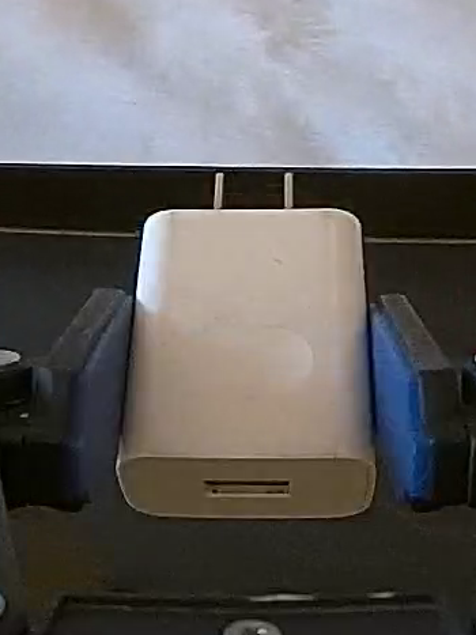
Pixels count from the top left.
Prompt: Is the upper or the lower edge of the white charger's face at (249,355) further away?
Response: the upper edge

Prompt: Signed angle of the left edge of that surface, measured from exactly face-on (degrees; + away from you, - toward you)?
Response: 4

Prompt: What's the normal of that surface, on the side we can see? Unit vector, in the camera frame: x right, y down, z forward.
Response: x=-0.08, y=-0.43, z=-0.90

